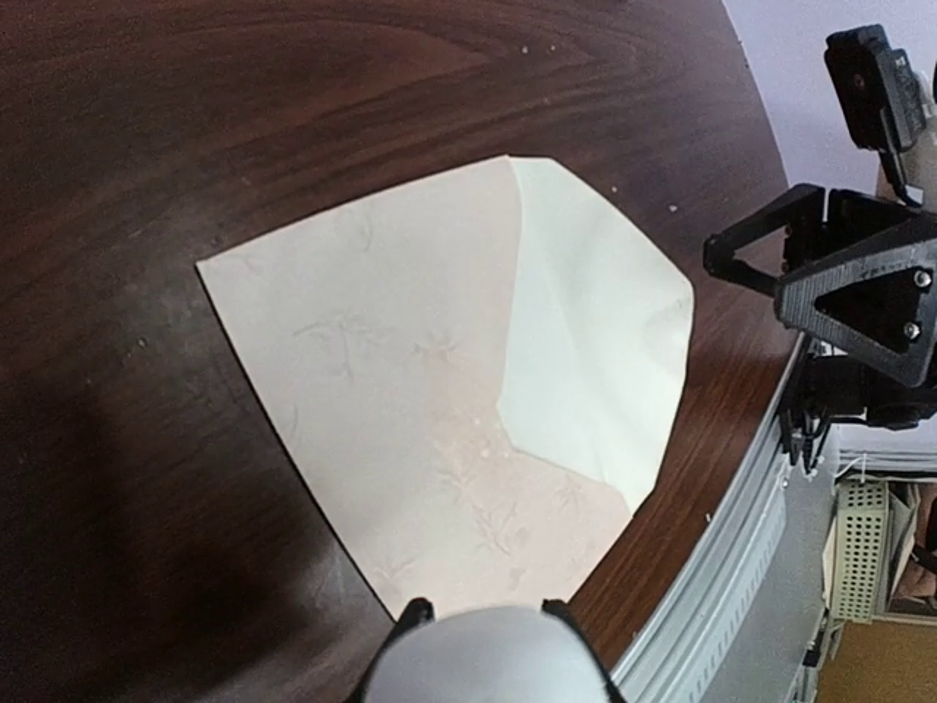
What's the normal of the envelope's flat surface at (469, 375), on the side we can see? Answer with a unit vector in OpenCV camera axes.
x=0.63, y=-0.06, z=-0.77
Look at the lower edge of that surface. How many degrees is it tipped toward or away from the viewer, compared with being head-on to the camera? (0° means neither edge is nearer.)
2 deg toward
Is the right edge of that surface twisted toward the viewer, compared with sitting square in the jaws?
nope
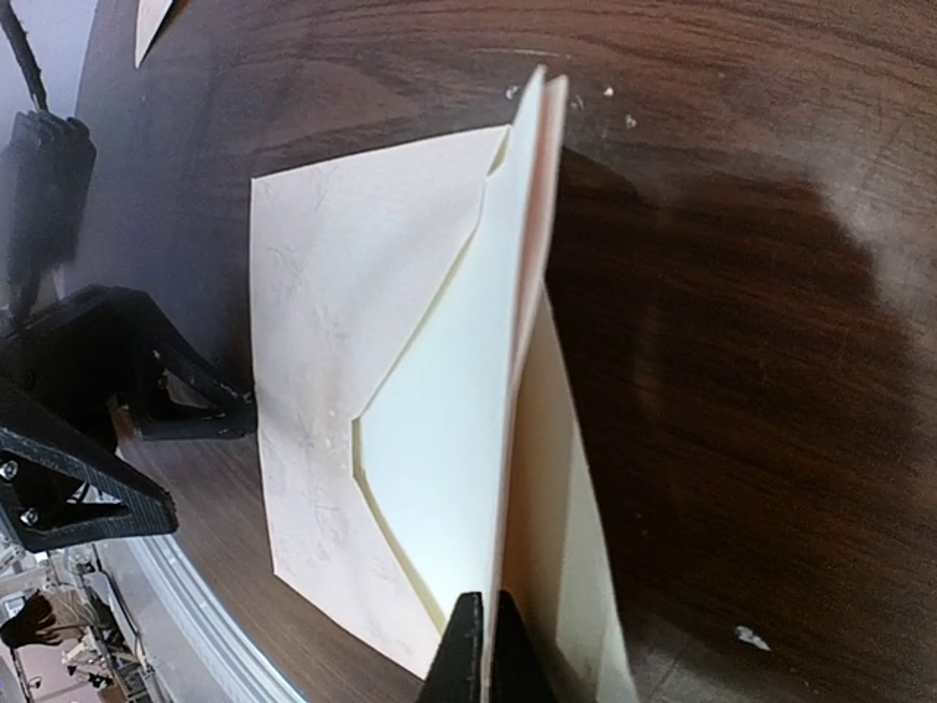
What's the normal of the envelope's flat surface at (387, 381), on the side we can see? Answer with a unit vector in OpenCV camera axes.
x=-0.61, y=0.13, z=-0.78
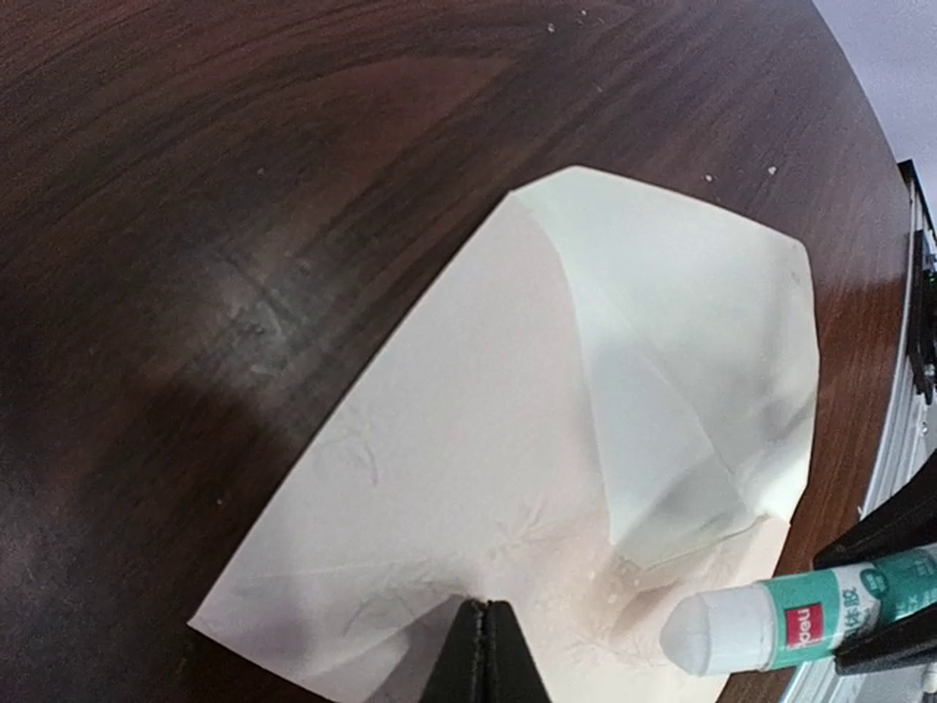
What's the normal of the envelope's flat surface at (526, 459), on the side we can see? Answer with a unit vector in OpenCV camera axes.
x=0.43, y=-0.11, z=-0.89
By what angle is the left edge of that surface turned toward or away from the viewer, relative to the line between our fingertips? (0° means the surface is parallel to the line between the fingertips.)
28 deg toward
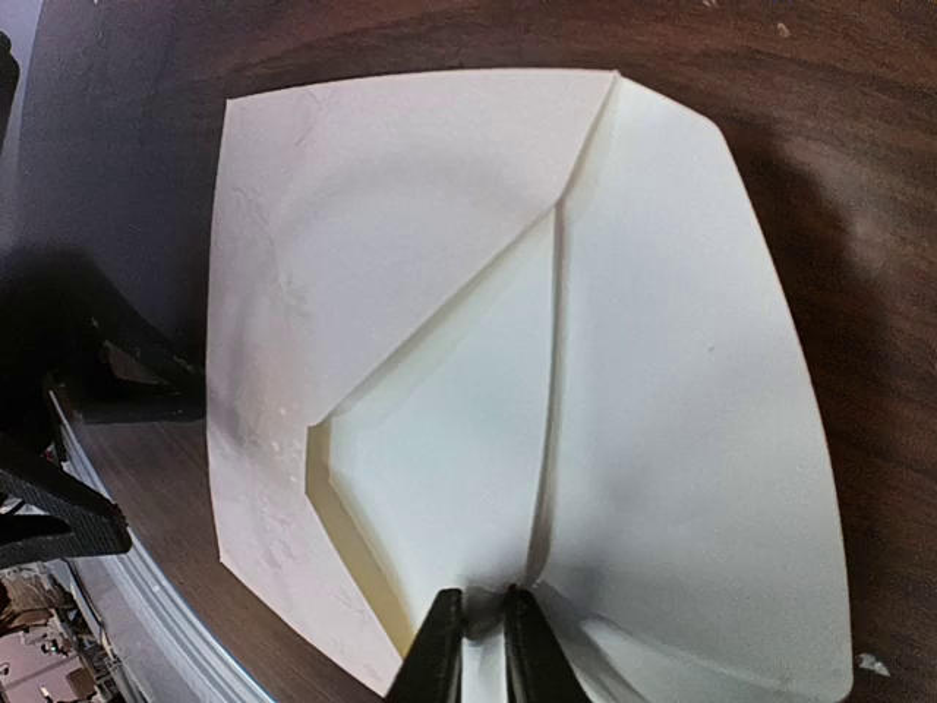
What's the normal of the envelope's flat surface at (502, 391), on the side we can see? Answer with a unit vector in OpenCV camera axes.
x=-0.49, y=0.15, z=-0.86
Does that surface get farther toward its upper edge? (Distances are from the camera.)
nope
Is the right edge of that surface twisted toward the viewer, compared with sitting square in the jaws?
yep
